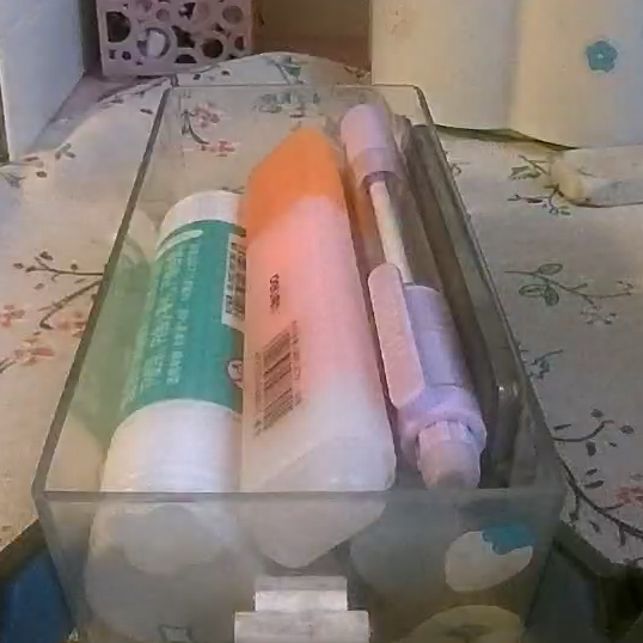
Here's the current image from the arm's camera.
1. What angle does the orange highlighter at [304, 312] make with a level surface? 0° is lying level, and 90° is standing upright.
1°
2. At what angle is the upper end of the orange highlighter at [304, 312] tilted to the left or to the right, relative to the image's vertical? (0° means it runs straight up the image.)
5° to the left
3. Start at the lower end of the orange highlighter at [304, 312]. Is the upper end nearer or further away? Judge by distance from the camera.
Further away
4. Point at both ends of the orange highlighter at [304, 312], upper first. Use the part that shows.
[288, 128] and [319, 496]
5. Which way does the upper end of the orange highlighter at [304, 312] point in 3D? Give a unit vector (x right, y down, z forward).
x=-0.06, y=-0.56, z=0.83
